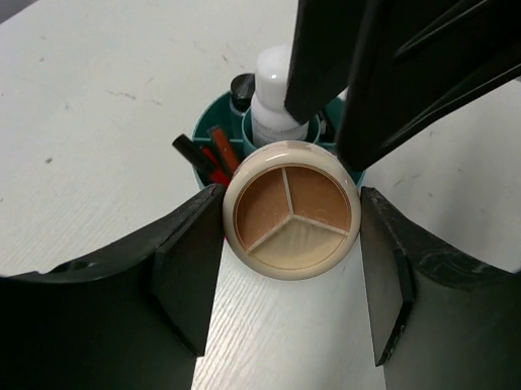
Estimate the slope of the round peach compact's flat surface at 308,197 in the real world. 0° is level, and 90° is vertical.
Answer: 49 degrees.
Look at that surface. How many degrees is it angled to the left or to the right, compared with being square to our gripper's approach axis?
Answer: Right by 5 degrees.
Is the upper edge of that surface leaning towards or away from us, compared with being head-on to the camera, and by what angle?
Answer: Towards by 22 degrees.
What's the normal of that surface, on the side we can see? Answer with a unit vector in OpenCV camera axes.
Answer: (-0.05, 0.37, -0.93)
